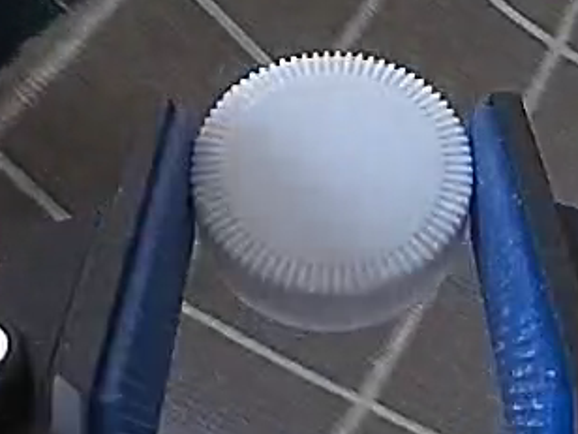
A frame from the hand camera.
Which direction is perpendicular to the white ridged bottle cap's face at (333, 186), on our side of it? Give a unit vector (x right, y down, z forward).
x=-0.09, y=-0.51, z=-0.85

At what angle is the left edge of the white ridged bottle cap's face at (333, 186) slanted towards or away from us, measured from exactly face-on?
4 degrees away

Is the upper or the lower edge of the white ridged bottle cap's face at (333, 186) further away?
upper

